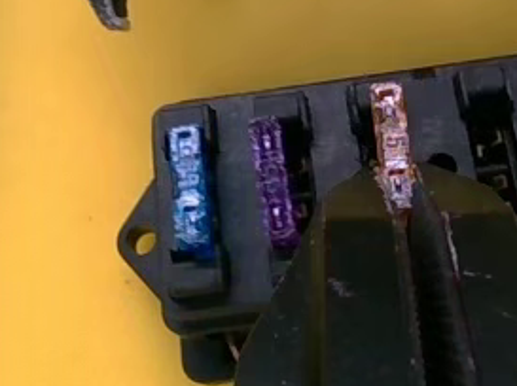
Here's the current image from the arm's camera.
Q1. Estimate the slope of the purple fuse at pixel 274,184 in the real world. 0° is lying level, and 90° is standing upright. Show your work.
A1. Ends: upper 261,117; lower 286,251
Axis, lower to upper (right, down, forward): (-0.18, -0.96, 0.22)
Up: (-0.10, -0.25, -0.96)
Result: 3 degrees

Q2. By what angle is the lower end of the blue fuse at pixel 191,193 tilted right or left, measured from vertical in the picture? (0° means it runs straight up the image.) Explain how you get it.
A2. Ends: lower 197,262; upper 184,125
Result: 5 degrees right

